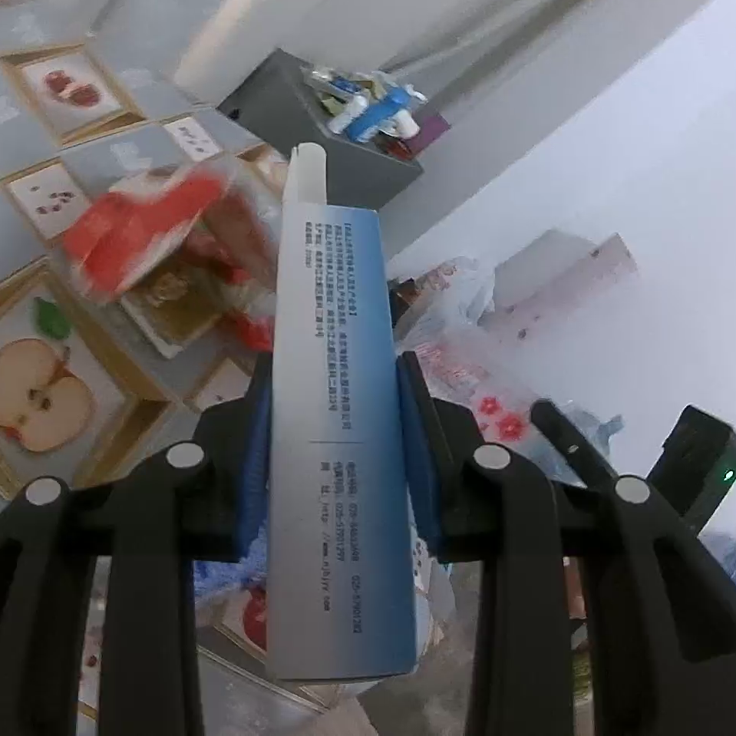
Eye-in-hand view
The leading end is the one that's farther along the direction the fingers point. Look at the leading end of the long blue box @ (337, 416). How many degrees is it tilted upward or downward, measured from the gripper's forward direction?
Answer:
31 degrees up
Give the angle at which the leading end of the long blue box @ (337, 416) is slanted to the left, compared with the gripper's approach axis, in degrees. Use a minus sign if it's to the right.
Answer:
0
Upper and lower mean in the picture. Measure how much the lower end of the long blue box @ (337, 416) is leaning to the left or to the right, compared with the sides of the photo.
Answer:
1 degree right
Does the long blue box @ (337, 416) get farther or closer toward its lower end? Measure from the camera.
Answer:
Closer
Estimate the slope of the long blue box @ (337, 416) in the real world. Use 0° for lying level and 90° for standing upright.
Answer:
4 degrees
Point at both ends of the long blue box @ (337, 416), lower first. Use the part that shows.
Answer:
(342, 682) and (331, 143)
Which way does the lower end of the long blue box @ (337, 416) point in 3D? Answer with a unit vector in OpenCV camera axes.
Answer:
x=0.06, y=0.86, z=-0.50
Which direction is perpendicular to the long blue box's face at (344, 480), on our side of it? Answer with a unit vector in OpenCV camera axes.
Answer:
x=0.16, y=-0.51, z=-0.84
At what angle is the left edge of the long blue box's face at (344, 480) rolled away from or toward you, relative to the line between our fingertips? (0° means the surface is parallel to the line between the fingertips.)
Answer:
5 degrees toward
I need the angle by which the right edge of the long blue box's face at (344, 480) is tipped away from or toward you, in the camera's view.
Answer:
7 degrees away
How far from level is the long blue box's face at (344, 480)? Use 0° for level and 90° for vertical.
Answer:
37 degrees
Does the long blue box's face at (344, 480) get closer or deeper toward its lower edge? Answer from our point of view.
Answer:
Closer
